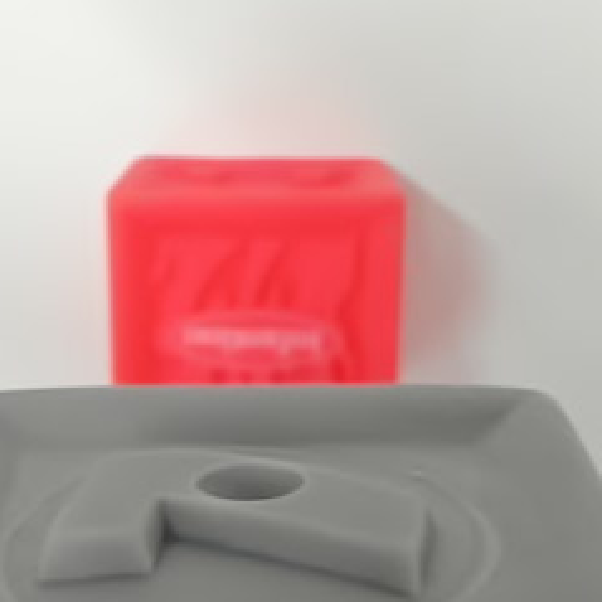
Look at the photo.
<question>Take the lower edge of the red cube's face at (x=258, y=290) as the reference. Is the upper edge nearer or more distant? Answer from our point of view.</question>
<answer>nearer</answer>
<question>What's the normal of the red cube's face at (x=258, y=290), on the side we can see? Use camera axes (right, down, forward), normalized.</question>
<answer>(0.02, 0.17, -0.98)</answer>
